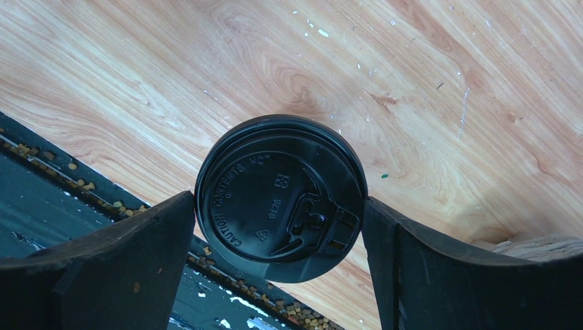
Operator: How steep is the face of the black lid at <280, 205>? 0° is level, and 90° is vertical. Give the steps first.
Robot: Normal (right, down, forward): x=0.03, y=0.22, z=-0.97
Up: x=0.02, y=0.31, z=-0.95
Result: 5 degrees
